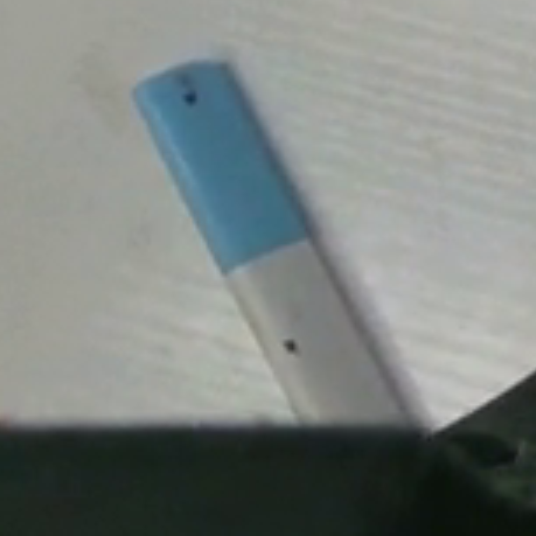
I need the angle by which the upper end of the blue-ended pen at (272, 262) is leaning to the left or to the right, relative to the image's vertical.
27 deg left
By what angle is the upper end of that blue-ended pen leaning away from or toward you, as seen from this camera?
1 deg away
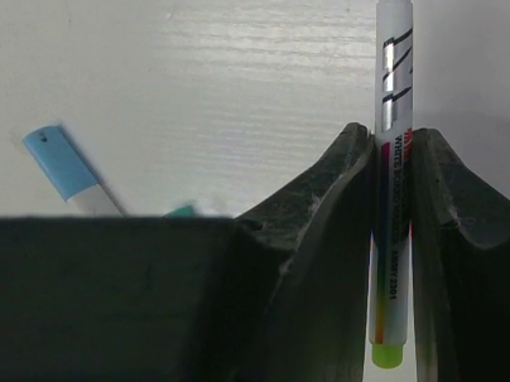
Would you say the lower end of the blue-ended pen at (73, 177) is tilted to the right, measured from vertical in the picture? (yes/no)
yes
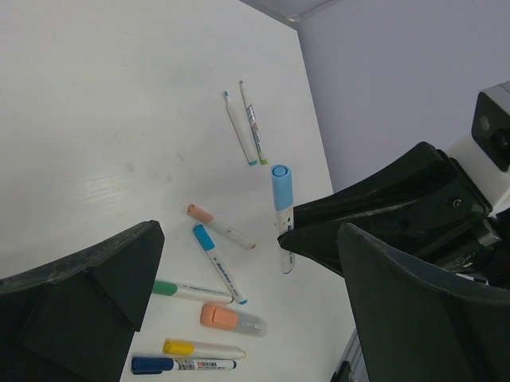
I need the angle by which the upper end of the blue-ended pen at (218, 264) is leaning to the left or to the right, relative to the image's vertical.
31 deg left
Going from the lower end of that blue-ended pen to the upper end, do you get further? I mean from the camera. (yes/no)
no
